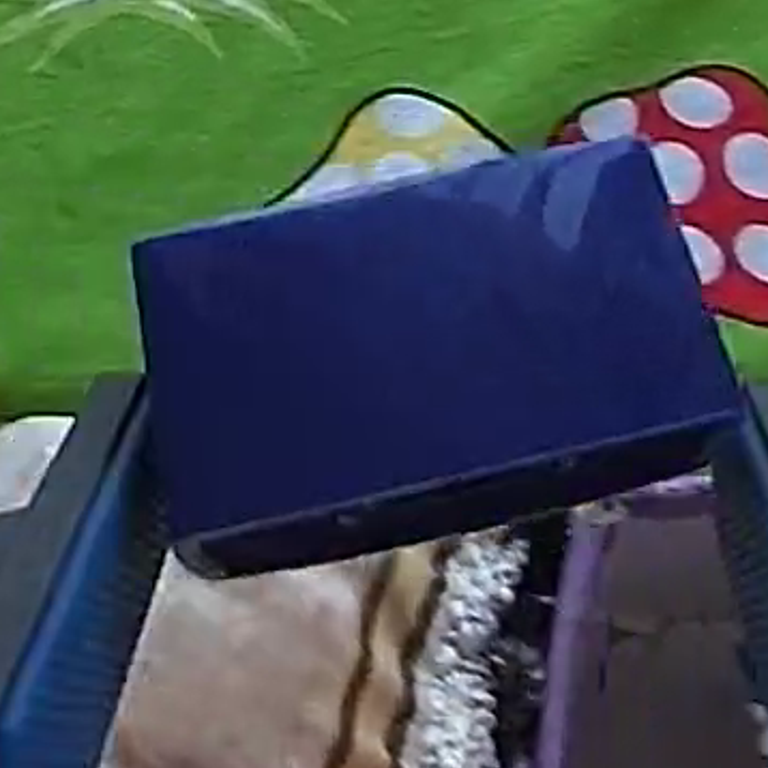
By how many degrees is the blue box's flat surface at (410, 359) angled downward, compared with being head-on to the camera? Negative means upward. -18
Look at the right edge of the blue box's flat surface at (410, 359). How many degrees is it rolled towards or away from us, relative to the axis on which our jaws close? towards us by 1°
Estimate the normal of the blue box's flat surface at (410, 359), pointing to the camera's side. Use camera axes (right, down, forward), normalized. [-0.06, -0.29, -0.96]
